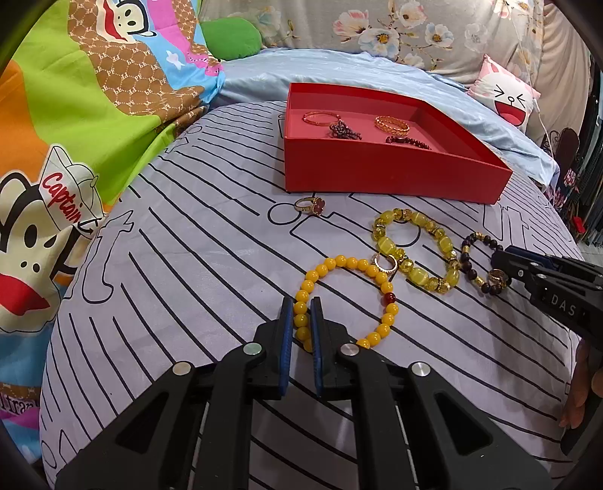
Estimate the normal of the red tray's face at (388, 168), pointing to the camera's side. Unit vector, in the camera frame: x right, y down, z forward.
[0.03, 0.79, -0.61]
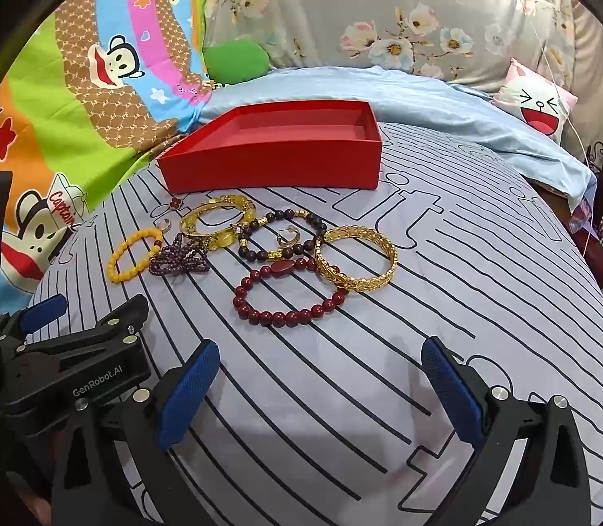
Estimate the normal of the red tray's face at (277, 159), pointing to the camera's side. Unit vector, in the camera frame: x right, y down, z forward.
[-0.12, 0.76, -0.64]
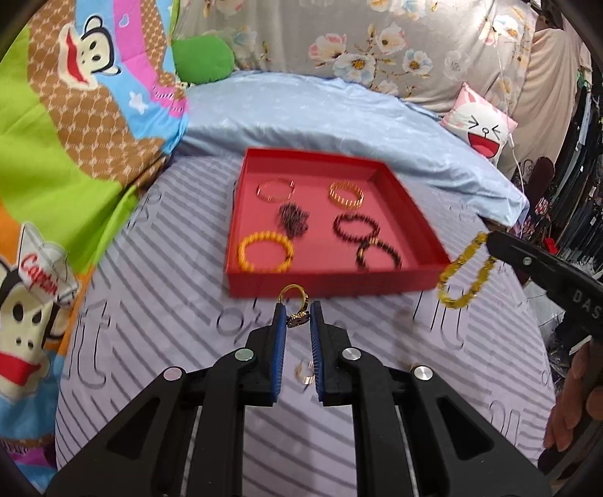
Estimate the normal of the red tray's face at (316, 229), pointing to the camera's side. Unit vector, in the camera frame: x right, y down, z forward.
[0.15, -0.66, -0.74]
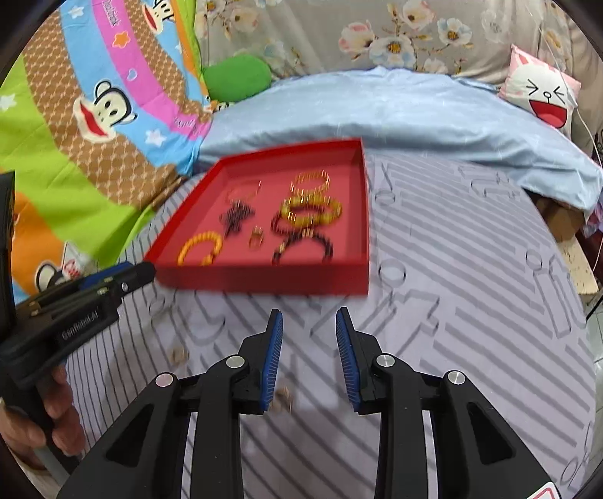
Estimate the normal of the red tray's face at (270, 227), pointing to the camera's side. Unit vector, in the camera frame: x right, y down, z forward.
[-0.21, -0.67, -0.71]
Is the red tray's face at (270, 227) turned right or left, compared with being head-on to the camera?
left
